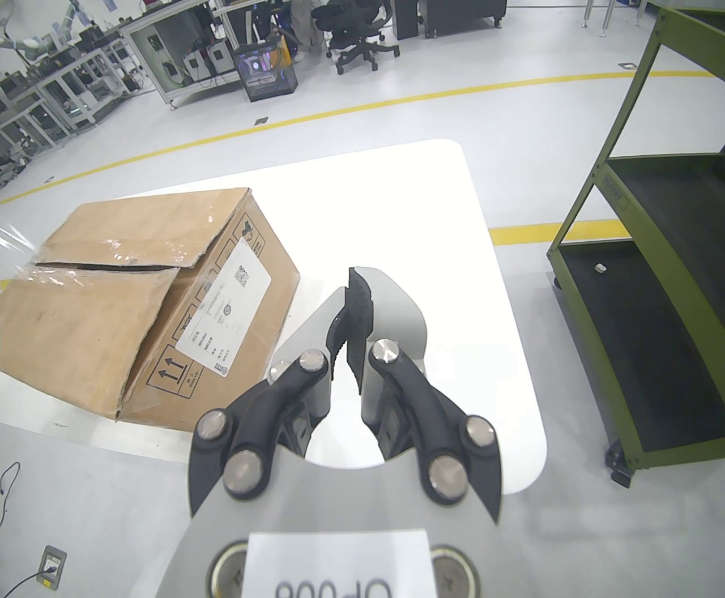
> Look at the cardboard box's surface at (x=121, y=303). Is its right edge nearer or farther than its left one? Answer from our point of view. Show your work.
Normal (right, down, forward): x=-0.15, y=-0.50, z=-0.85
Result: nearer
